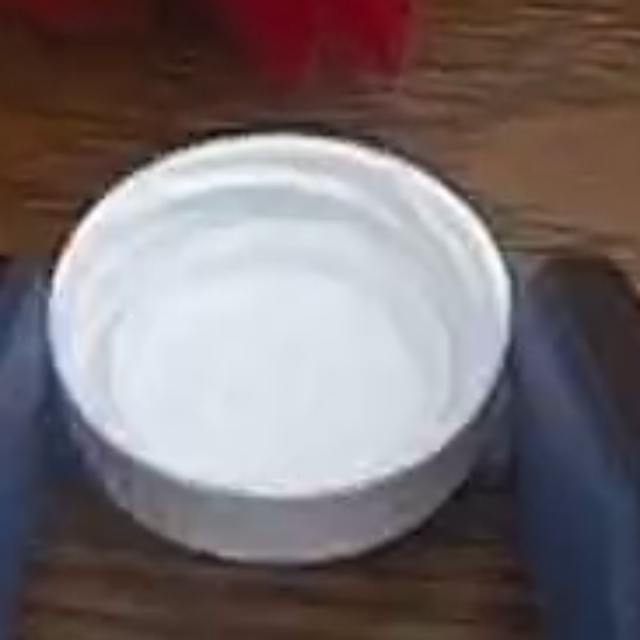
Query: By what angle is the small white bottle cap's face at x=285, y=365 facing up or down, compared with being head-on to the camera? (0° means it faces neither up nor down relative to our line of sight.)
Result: Up by 29 deg
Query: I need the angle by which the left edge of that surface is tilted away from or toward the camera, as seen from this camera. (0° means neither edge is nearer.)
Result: Toward by 2 deg
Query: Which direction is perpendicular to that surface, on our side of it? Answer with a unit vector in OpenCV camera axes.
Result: x=0.04, y=-0.50, z=-0.87
